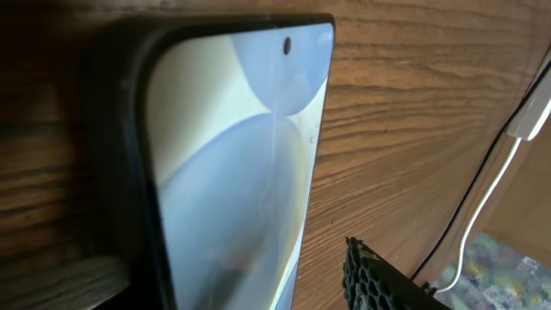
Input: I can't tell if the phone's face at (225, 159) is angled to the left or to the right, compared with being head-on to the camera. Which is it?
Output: Right
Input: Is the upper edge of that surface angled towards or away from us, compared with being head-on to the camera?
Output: Towards
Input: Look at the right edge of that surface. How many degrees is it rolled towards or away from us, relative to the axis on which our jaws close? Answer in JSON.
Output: {"direction": "away", "degrees": 48}
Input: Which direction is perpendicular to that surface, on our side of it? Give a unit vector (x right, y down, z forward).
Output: (0.73, 0.33, -0.59)
